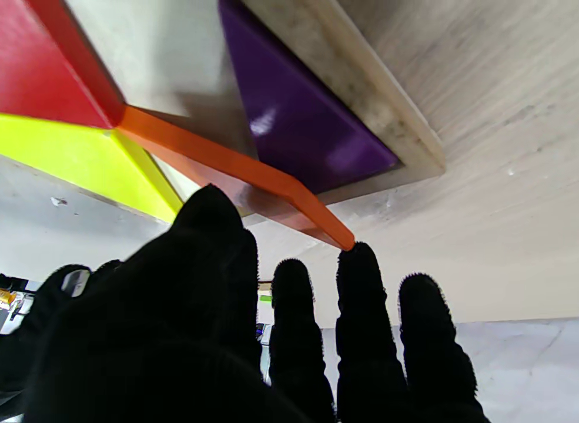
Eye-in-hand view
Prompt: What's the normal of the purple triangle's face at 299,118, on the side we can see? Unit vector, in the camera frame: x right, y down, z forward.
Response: x=-0.19, y=0.90, z=-0.40

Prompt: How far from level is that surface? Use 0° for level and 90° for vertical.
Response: 2°

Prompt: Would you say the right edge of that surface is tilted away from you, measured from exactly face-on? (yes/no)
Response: no

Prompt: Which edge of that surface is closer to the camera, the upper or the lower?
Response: upper

